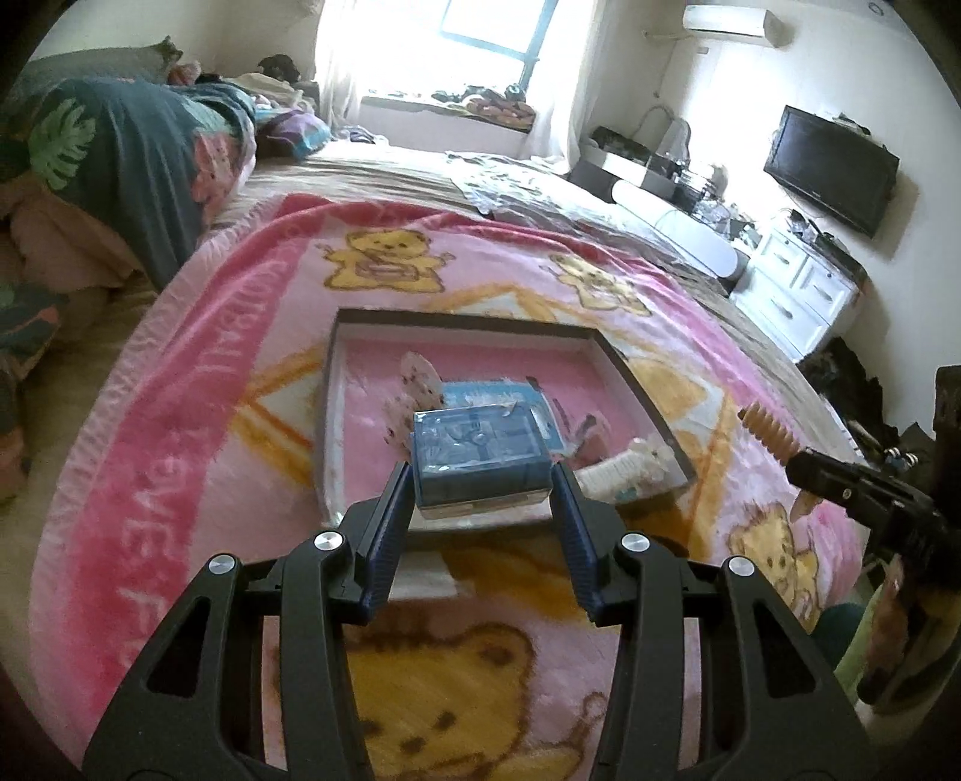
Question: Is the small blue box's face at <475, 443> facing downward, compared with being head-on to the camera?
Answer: no

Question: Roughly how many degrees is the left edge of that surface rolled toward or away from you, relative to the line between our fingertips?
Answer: away by 1°

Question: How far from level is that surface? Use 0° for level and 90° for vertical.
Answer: 14°

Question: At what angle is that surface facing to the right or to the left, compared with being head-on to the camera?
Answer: 0°

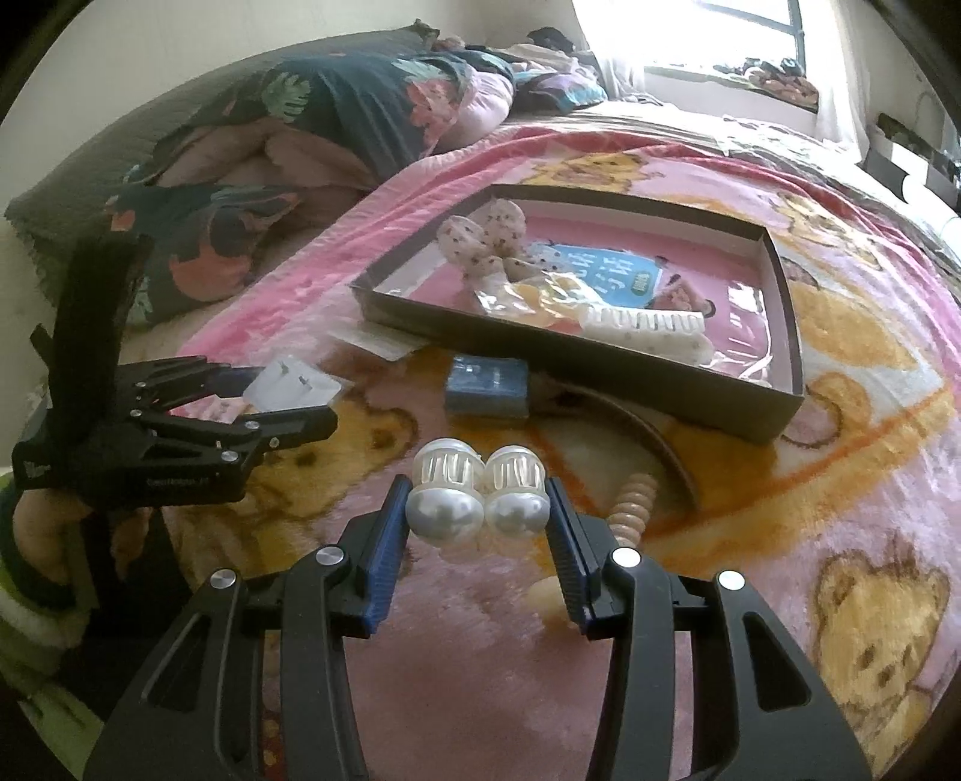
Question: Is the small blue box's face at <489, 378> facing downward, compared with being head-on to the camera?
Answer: no

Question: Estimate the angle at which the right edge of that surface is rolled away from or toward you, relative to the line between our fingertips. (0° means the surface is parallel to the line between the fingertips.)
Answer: toward by 4°

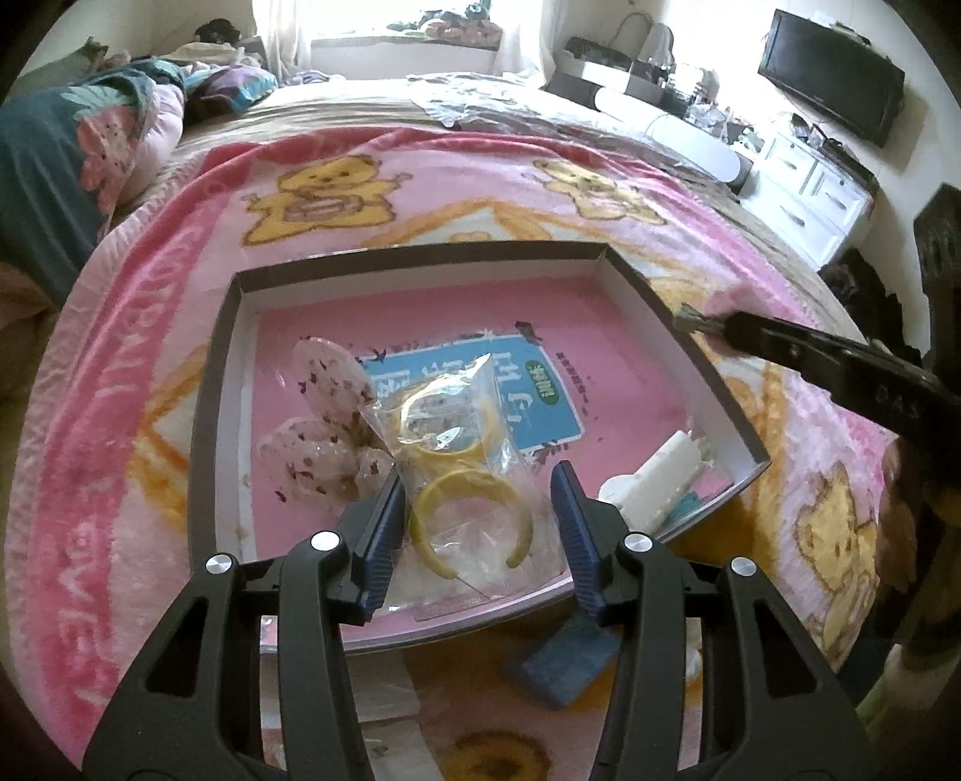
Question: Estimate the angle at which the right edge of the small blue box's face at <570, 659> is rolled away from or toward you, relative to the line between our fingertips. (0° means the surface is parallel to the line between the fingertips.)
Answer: away by 12°

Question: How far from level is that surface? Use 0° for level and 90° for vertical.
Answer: 7°

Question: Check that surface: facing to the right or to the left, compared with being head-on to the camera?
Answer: right

